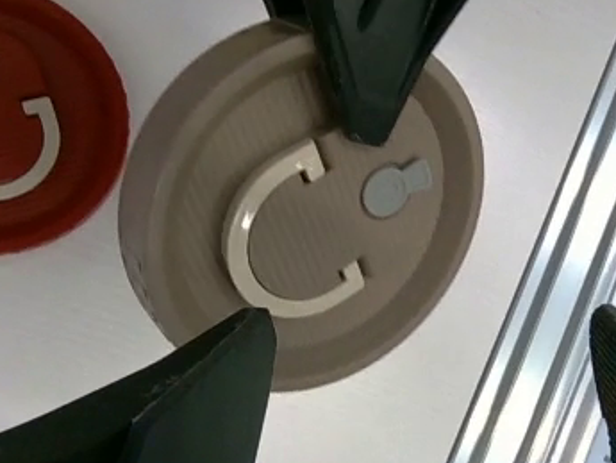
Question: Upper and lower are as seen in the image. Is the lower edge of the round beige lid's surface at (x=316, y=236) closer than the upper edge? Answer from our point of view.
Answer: no

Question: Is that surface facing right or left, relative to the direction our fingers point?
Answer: right

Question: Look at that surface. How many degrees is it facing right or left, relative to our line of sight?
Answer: right by 28 degrees

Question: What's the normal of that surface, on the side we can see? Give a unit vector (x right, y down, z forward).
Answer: (0.43, 0.29, -0.85)

